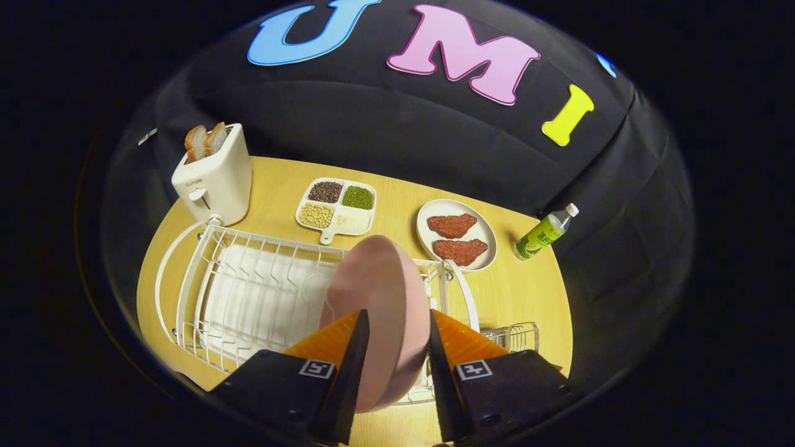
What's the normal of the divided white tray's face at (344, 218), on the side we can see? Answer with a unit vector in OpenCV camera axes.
(0.22, -0.61, -0.76)

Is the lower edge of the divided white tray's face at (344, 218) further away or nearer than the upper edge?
nearer

